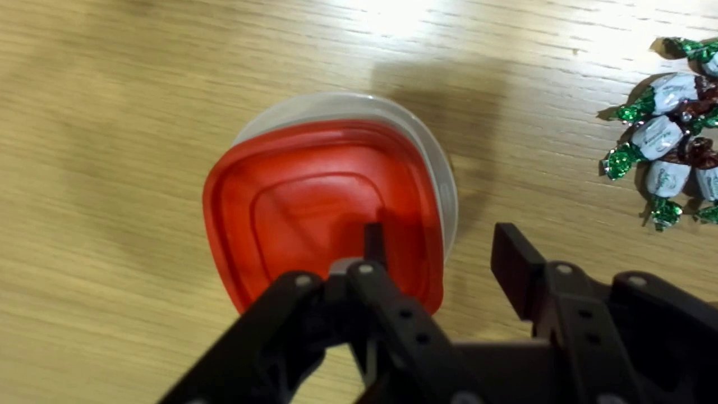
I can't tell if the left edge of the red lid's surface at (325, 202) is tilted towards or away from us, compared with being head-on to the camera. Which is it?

Away

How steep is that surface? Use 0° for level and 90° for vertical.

7°

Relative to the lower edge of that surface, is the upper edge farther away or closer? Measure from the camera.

Closer

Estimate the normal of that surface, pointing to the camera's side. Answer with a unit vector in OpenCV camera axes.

(-0.11, 0.45, -0.89)

